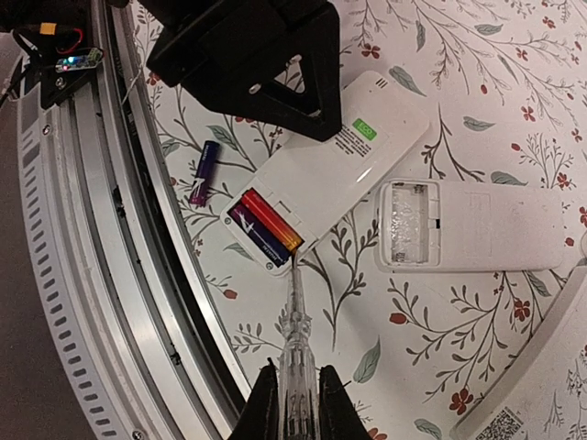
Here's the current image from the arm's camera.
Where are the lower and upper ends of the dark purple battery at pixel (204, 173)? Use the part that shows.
(195, 205) and (213, 141)
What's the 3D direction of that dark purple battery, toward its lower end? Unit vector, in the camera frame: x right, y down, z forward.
(-0.22, 0.97, -0.11)
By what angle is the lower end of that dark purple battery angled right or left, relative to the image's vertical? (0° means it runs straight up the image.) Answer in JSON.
{"direction": "left", "degrees": 16}
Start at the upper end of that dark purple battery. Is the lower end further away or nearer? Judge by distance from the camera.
nearer
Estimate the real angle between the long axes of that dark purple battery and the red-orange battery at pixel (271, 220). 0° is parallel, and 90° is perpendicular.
56 degrees
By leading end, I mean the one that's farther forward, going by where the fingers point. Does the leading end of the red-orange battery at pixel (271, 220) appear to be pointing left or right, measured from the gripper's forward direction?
left
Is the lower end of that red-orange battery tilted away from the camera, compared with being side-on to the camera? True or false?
false
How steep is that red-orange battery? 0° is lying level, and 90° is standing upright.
1 degree
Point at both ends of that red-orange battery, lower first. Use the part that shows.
(296, 247) and (245, 192)
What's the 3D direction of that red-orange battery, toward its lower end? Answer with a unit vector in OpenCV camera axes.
(0.68, 0.71, -0.19)
